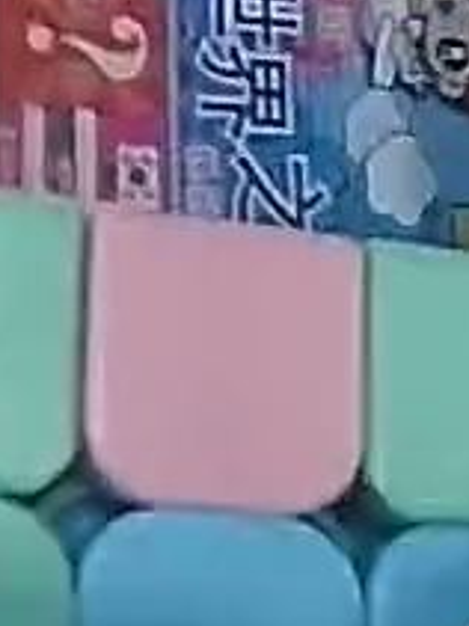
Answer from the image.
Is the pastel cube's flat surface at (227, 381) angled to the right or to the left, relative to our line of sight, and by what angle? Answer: 16° right.
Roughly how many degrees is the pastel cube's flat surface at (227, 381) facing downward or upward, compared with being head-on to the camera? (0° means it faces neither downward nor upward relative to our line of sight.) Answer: 5° up.
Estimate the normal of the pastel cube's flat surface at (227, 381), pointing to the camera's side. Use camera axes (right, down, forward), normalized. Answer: [0.28, -0.12, -0.95]
